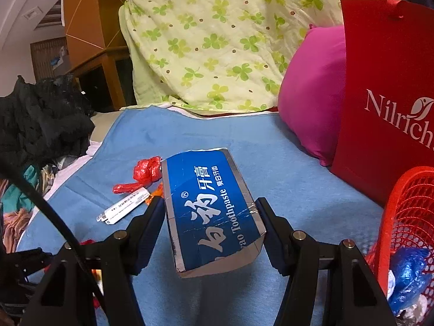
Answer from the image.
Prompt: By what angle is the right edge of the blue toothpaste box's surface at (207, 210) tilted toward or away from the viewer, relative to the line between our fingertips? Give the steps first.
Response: Normal (right, down, forward): x=0.00, y=-0.70, z=-0.71
Line between the fingertips: x=1.00, y=0.00, z=0.06
Result: 2 degrees toward

